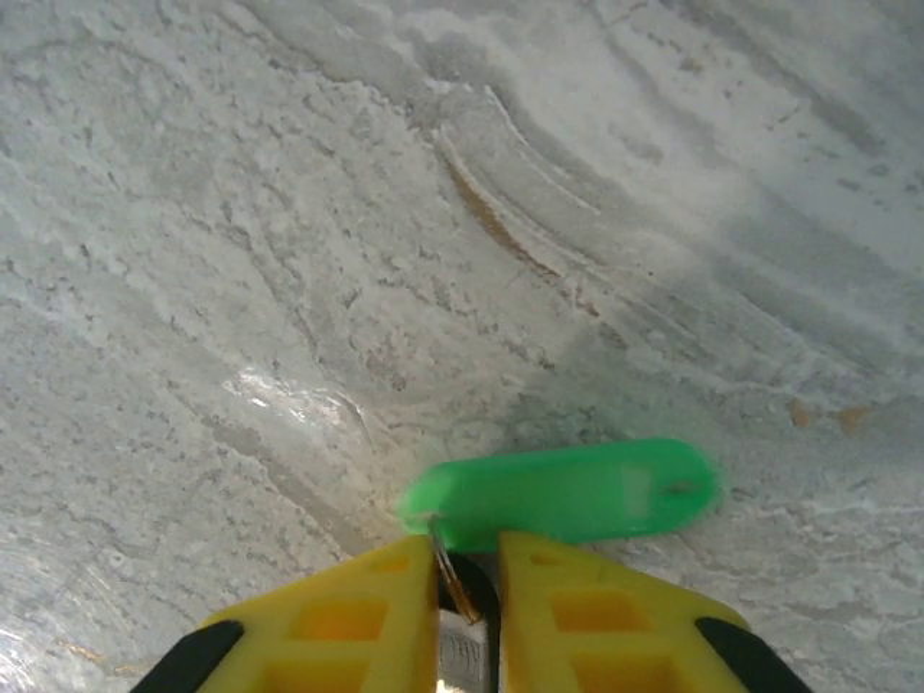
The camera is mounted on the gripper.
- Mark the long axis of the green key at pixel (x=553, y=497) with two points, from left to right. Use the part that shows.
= (x=398, y=507) and (x=719, y=485)
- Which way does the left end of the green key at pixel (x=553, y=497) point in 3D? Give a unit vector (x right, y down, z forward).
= (-0.98, 0.11, 0.15)
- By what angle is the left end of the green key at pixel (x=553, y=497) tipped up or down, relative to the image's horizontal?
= down by 4°
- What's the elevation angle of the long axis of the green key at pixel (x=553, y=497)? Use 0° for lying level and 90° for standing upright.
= 1°
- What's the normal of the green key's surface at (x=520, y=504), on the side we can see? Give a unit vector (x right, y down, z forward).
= (-0.14, 0.26, -0.95)
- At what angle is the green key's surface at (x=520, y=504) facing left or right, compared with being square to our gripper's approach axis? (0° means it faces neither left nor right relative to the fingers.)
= left by 8°
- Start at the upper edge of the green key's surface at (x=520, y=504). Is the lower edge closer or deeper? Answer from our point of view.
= deeper
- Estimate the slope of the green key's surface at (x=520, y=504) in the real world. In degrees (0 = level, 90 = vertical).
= 3°
